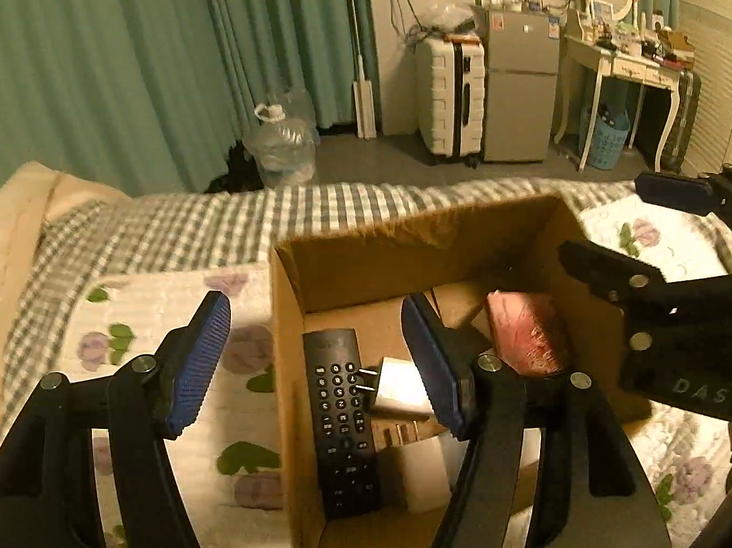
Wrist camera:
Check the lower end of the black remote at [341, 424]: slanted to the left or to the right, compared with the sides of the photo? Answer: to the right
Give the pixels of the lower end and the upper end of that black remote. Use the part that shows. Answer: [356, 517] and [327, 328]
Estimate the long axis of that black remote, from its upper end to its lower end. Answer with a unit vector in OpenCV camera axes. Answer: [0.20, 0.87, -0.45]
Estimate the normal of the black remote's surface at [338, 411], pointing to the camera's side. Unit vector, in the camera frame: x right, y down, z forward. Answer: [0.03, -0.46, -0.89]
